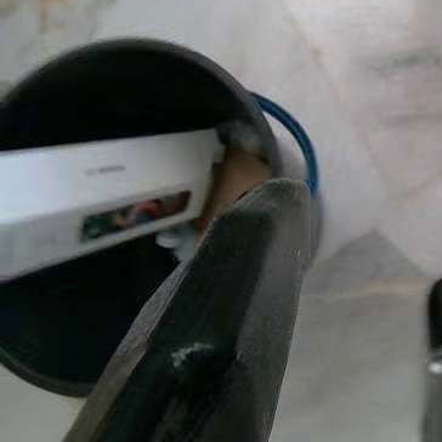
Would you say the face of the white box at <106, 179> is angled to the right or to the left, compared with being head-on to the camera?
Right.
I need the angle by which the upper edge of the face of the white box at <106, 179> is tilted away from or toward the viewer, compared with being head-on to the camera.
6° away.
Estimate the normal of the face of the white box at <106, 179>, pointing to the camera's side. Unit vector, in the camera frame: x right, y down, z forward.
(0.62, -0.04, -0.78)
